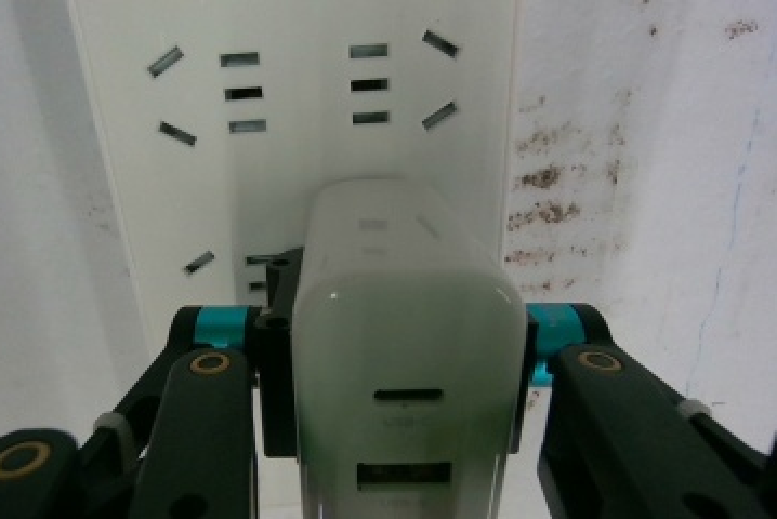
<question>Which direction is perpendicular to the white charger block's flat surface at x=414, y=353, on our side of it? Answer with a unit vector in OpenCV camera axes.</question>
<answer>x=0.15, y=0.32, z=-0.94</answer>
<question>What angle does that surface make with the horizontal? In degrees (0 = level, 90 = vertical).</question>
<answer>3°</answer>
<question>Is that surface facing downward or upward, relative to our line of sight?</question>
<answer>Down</answer>
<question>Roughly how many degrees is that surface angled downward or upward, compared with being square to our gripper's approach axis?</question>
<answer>Down by 1°</answer>
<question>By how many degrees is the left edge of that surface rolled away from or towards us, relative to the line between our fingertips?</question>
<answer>Towards by 1°</answer>
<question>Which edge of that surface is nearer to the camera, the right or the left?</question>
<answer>Left</answer>
